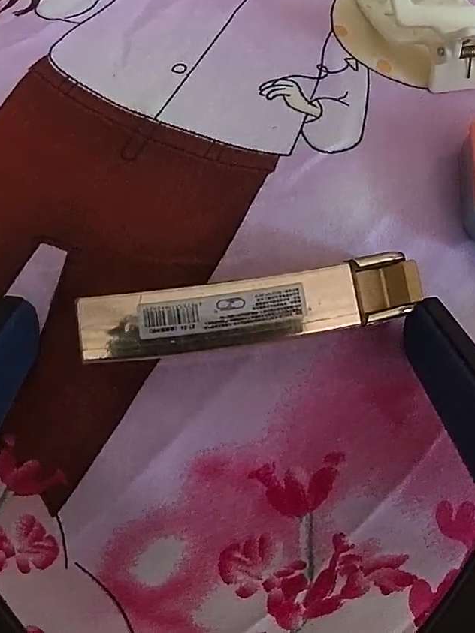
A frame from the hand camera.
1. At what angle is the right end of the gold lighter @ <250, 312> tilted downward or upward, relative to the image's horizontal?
10 deg up
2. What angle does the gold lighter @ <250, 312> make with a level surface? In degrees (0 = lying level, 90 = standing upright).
4 deg
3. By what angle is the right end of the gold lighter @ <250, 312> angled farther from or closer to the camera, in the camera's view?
5 deg farther
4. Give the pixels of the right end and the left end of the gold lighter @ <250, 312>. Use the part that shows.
<420, 277> and <79, 334>
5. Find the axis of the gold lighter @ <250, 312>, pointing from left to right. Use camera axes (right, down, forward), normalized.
(0.99, -0.16, 0.04)
